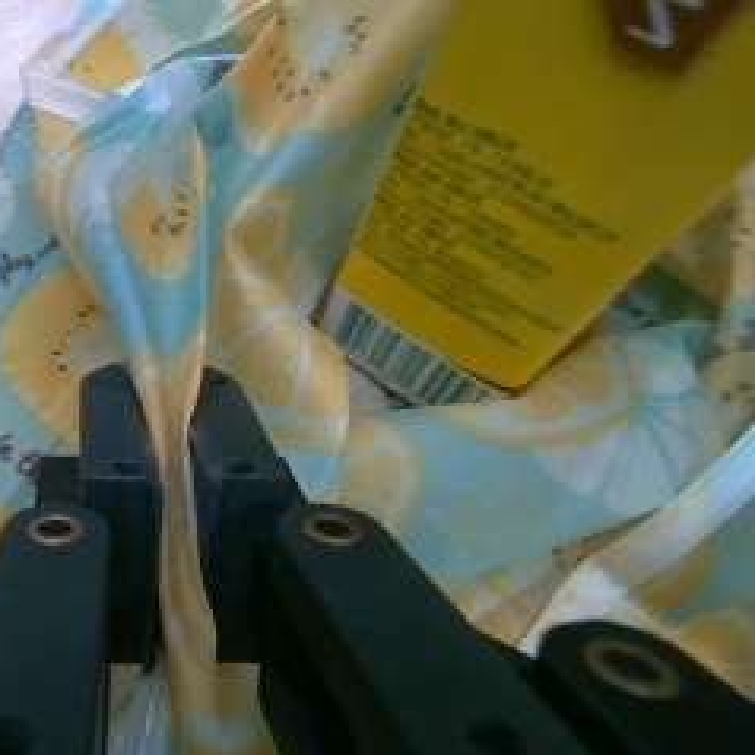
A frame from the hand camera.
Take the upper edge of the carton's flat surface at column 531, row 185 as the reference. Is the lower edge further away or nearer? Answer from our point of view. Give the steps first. Normal (right, down, forward): [-0.46, 0.66, -0.59]
Result: Further away.
